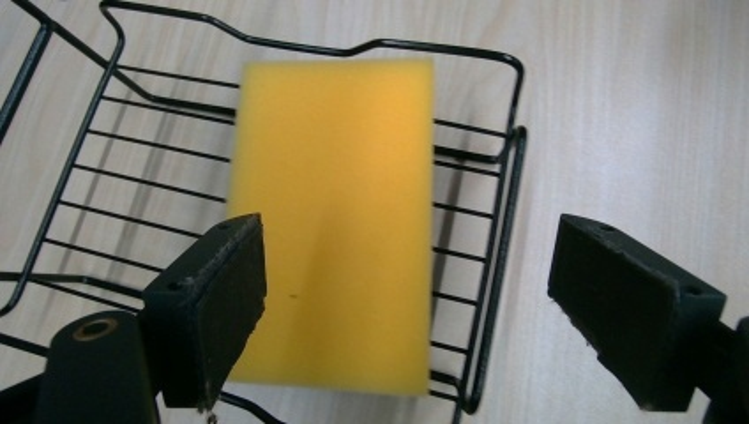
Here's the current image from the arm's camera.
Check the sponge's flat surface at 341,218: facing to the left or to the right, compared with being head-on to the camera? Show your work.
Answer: Normal (right, down, forward): [-0.09, -0.18, -0.98]
Result: left
